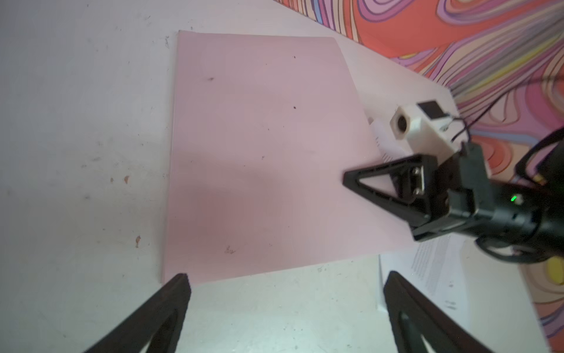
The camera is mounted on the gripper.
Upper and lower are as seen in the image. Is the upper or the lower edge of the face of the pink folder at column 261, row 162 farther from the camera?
upper
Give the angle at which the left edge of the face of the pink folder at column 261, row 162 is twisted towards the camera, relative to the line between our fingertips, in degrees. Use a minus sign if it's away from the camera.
4
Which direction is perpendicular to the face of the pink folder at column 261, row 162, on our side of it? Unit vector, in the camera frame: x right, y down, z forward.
x=0.07, y=-0.38, z=-0.92
